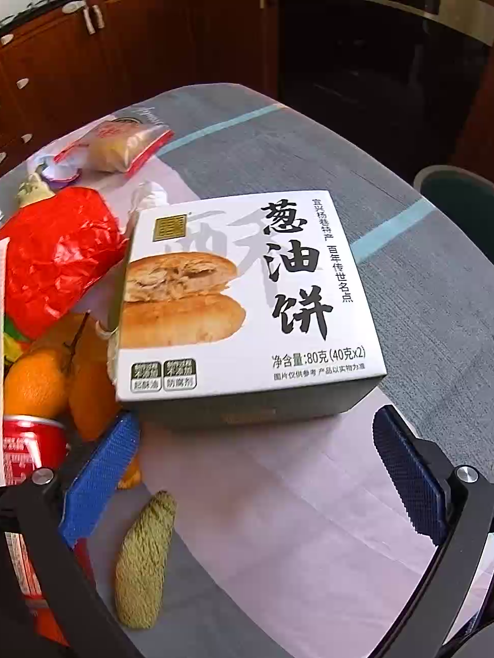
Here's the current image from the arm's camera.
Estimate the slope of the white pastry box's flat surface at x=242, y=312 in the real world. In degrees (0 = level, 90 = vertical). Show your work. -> Normal (right, down, forward): (-0.05, -0.42, -0.90)
Up: (-0.05, -0.42, -0.91)
Result: 0 degrees.
